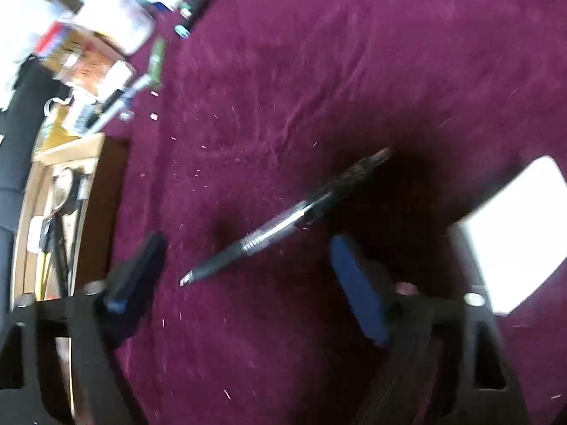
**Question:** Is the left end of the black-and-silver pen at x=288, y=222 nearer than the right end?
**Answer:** no

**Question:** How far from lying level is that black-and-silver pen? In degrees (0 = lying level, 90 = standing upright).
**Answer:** 2 deg

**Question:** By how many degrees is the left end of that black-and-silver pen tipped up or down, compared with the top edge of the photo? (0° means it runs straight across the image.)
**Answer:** down by 32 deg

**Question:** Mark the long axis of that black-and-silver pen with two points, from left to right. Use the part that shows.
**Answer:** x=178, y=284 and x=391, y=150

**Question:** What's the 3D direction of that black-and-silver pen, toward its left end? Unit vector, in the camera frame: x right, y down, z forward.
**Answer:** x=-0.81, y=0.52, z=0.26

